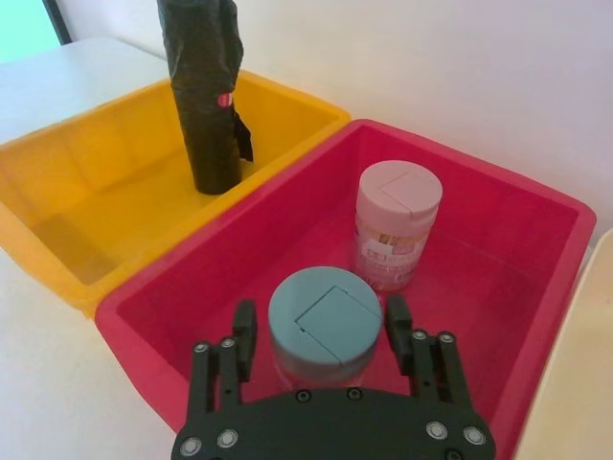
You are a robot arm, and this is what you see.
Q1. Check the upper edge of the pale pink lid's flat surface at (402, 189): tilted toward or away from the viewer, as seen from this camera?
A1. Away

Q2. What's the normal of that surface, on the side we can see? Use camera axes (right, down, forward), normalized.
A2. x=-0.03, y=-0.65, z=-0.76

